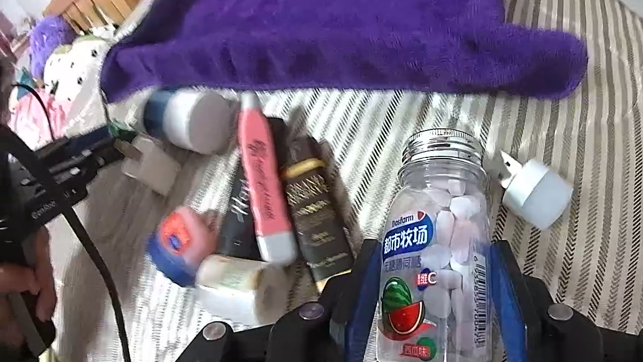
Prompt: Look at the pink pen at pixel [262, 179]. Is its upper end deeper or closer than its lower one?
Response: Deeper

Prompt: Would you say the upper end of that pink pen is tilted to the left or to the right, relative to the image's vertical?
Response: Left

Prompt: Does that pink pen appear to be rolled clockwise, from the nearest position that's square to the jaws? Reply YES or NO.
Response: NO

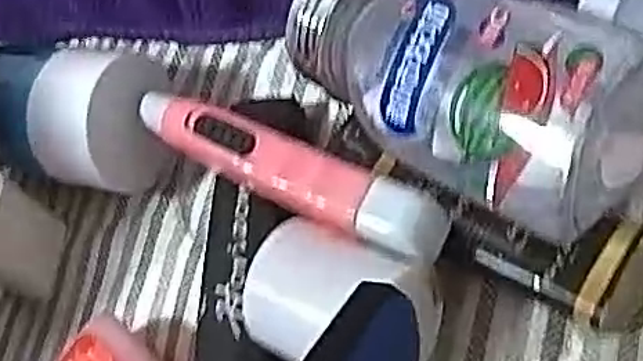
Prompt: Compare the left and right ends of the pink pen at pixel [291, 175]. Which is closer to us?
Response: Right

